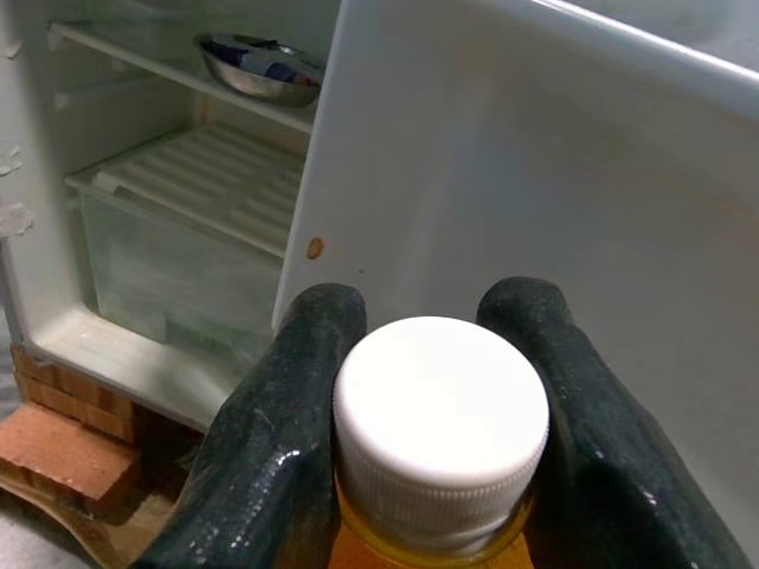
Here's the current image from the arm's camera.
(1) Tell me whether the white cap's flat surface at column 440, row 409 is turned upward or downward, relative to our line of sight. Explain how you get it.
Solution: Normal (right, down, forward): (0.01, -0.75, -0.67)
Result: upward
